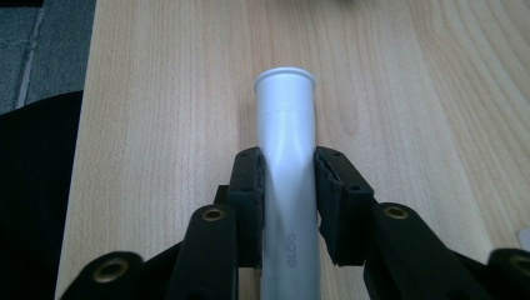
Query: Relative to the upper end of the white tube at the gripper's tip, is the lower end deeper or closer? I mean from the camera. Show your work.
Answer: Ends: lower [293, 299]; upper [285, 67]
Axis, upper to lower (right, down, forward): [0.01, 0.97, -0.25]
Result: Closer
